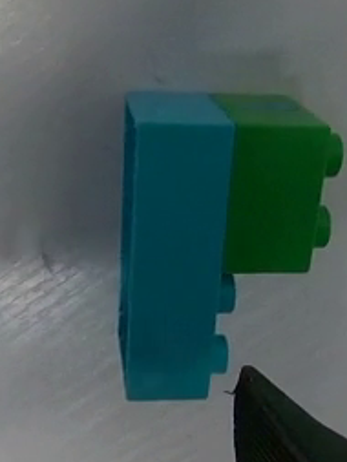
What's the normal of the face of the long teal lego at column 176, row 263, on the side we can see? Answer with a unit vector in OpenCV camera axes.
(0.07, 0.35, -0.93)
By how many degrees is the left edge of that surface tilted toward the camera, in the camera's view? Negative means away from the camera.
4
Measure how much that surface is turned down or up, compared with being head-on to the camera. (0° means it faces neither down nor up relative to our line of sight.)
23° down.
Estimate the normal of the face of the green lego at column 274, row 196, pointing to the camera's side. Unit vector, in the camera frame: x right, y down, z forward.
(0.12, 0.35, -0.93)
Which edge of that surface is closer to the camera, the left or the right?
Left.
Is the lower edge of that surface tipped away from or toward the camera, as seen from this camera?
Away.
